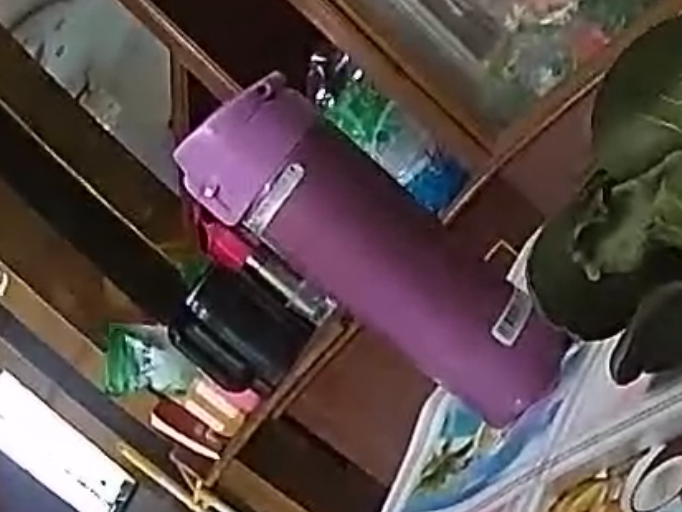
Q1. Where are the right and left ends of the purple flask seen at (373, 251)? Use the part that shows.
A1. (545, 396) and (209, 104)

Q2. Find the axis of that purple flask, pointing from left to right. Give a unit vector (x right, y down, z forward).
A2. (0.78, 0.63, 0.05)

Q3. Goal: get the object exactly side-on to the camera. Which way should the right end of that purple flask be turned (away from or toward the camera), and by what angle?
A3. Turn it toward the camera by 4 degrees.

